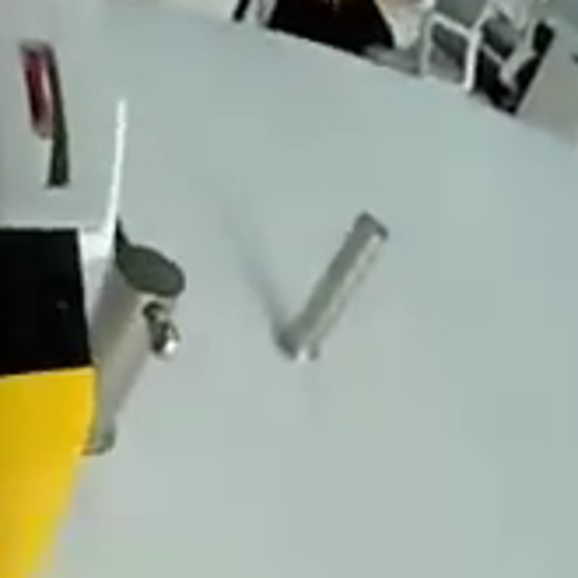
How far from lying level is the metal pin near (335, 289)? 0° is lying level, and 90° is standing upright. 89 degrees.
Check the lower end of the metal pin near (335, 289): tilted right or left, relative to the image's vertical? Left.
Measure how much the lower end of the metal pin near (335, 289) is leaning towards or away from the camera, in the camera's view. 29 degrees away.
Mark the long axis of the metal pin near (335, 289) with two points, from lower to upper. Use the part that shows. (290, 357) and (377, 220)
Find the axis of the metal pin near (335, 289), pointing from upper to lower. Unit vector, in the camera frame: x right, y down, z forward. x=-0.46, y=0.72, z=0.52
